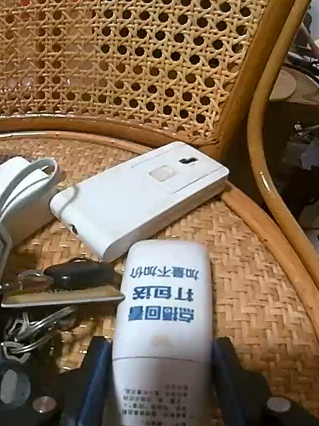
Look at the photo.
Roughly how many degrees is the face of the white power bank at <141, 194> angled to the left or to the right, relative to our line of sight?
8 degrees right
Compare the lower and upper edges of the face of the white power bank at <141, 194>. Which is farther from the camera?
upper
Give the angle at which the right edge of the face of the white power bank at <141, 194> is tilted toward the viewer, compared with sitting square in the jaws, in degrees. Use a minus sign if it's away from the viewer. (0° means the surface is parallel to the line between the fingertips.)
-8
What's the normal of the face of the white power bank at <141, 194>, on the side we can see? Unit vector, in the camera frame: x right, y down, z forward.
x=0.14, y=-0.71, z=-0.69
